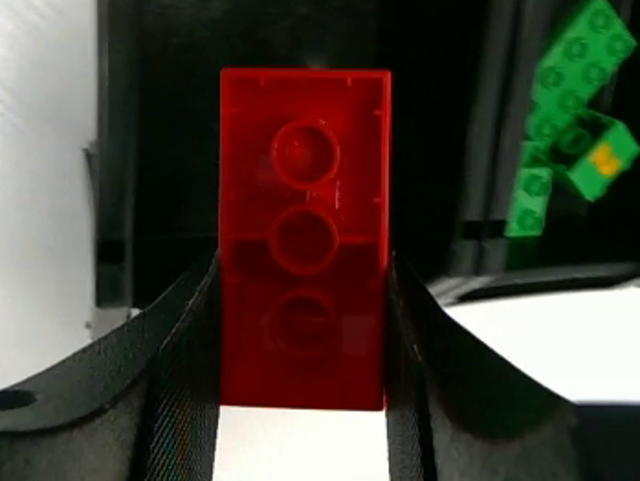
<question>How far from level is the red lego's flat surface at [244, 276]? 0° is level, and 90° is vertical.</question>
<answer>31 degrees</answer>
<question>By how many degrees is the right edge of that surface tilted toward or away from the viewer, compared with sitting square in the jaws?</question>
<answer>toward by 4 degrees</answer>
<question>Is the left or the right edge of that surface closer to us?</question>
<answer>right</answer>
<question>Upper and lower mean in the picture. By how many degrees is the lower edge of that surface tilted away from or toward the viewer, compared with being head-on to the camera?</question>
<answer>away by 8 degrees</answer>
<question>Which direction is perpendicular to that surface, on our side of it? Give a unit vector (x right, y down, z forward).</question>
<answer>x=-0.10, y=0.08, z=-0.99</answer>
